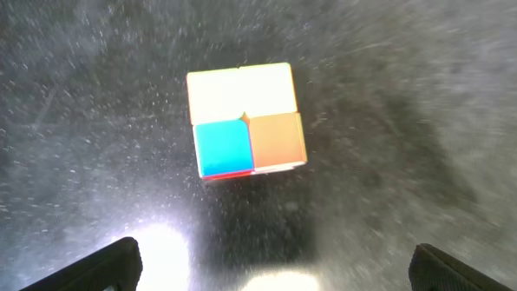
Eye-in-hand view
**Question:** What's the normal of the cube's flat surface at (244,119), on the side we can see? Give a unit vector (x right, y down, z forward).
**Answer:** [0.06, -0.14, -0.99]

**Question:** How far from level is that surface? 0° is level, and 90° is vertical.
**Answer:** 2 degrees

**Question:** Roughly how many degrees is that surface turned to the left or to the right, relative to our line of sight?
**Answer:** to the right by 1 degree

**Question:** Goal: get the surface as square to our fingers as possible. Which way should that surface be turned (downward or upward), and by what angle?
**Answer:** turn it downward by 34 degrees

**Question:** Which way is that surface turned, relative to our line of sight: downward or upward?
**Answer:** upward

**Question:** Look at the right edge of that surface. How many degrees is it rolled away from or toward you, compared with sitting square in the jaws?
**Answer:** away from me by 7 degrees

